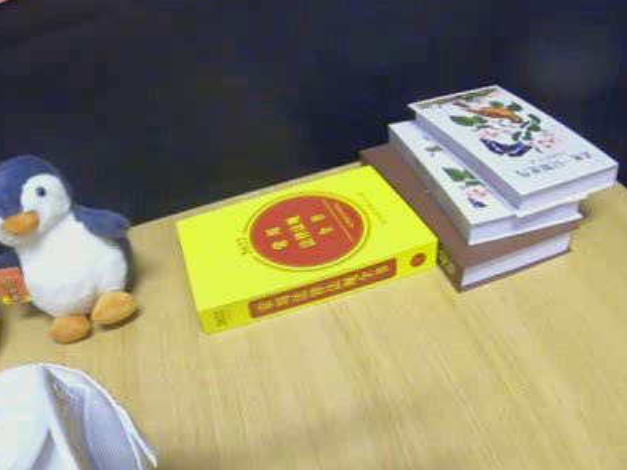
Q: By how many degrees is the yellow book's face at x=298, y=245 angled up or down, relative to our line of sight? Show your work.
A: Normal (right, down, forward): (-0.09, -0.77, -0.63)
Result: 49 degrees up.
